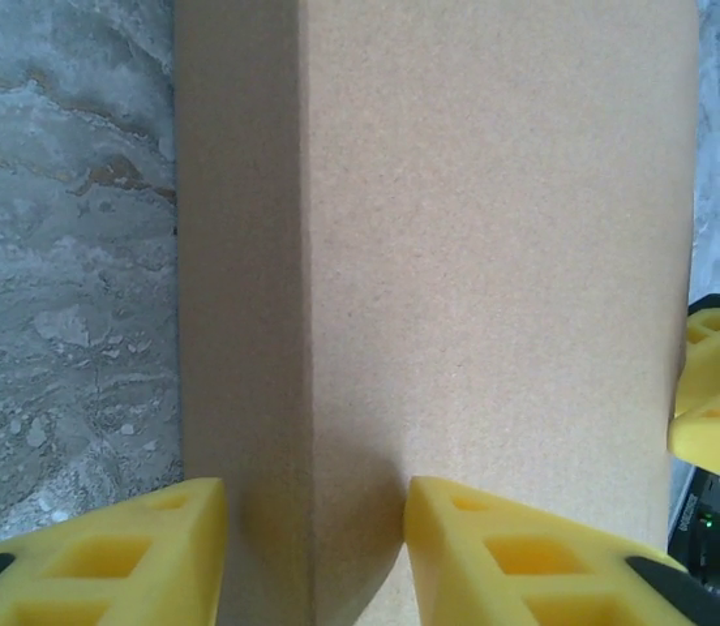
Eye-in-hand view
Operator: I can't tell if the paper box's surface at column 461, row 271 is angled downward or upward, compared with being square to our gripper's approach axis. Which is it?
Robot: Up
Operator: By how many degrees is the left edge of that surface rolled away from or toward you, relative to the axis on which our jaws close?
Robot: Toward by 40 deg
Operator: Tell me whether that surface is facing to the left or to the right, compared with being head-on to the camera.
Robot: Right
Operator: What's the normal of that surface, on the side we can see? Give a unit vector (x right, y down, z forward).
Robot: [0.70, 0.02, -0.71]
